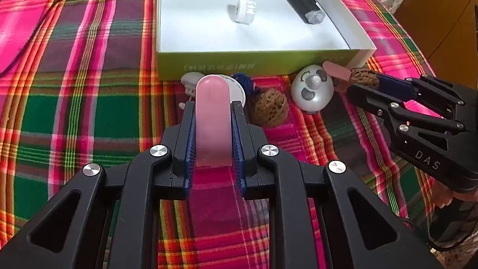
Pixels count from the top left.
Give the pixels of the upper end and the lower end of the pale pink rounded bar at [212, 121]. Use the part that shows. [210, 75] and [214, 166]
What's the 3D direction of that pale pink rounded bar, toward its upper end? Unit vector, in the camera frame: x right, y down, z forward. [-0.07, -1.00, 0.04]
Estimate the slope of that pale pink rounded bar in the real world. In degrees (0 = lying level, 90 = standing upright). 17°
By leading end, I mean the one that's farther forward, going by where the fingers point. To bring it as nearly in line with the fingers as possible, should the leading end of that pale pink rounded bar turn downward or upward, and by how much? turn it 50° down
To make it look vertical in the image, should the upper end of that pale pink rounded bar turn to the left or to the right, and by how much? turn it 2° right
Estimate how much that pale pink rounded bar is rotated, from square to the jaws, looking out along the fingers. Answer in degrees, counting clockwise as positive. -3
